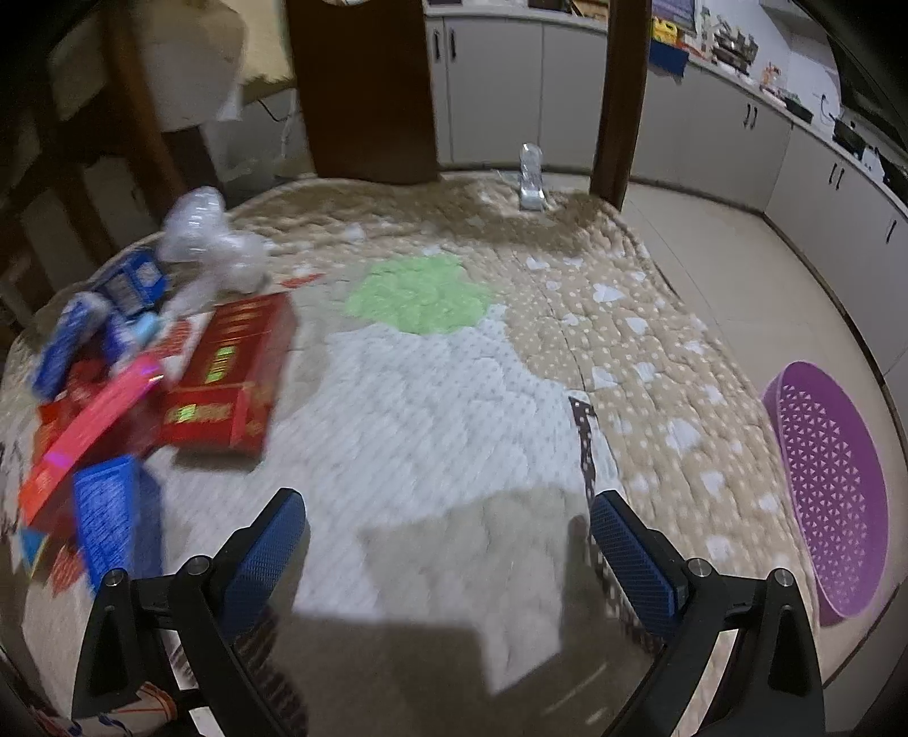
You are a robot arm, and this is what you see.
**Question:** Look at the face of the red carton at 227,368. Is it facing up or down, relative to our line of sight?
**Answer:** Up

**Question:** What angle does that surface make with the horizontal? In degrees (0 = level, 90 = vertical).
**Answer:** 3°

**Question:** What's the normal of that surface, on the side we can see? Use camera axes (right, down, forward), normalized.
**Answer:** (-0.01, -0.59, -0.81)

